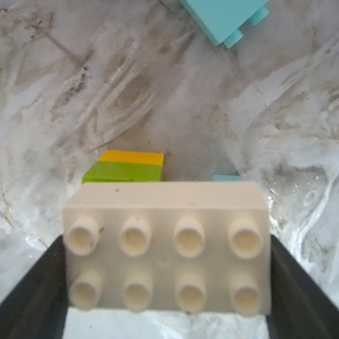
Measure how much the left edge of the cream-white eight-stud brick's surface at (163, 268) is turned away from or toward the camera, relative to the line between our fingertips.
Away from the camera by 4 degrees
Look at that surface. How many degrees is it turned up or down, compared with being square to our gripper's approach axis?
Up by 28 degrees
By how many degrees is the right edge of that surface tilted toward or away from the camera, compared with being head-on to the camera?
Toward the camera by 5 degrees
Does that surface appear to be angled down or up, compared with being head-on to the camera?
Down
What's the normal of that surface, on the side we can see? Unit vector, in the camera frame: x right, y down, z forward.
x=-0.06, y=0.23, z=-0.97
